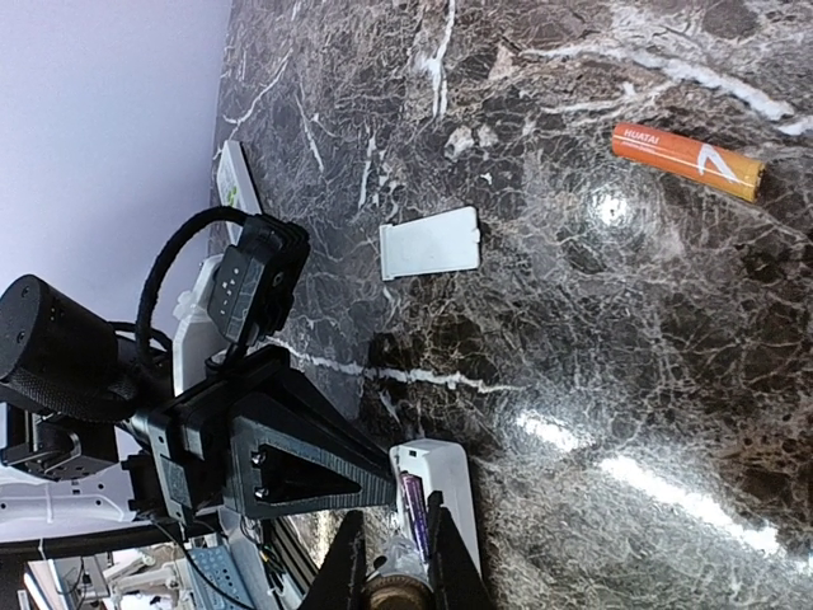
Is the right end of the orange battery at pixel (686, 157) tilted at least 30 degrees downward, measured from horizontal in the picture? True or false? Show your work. Ends: right (759, 181); left (612, 137)
Result: False
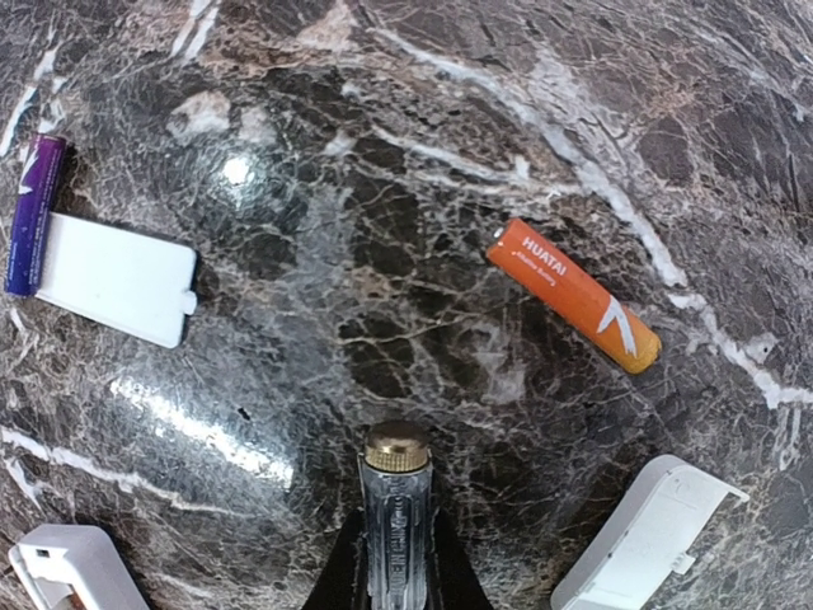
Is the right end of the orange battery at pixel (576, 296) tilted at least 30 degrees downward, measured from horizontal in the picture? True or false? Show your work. Ends: right (653, 362); left (497, 233)
Result: True
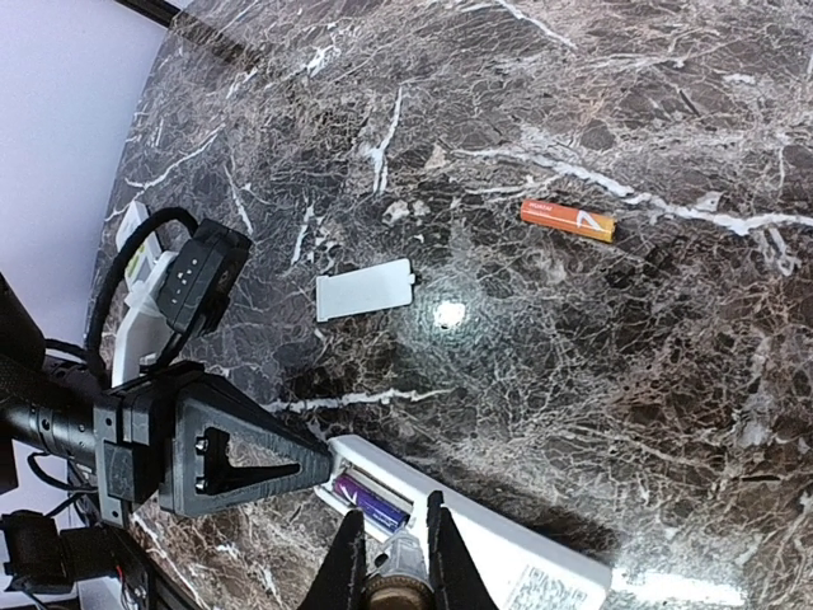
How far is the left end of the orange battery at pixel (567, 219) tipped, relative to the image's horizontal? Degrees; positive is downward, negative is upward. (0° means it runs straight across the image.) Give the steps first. Ends: left (521, 207); right (613, 231)
Result: -15
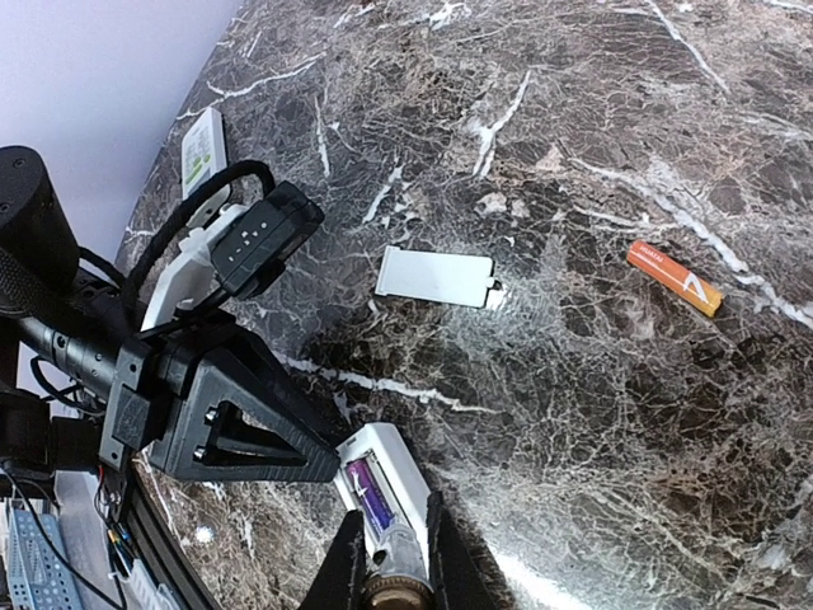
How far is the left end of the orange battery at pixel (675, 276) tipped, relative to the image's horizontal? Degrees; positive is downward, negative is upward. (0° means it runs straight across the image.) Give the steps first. Ends: left (630, 247); right (719, 307)
Result: -34
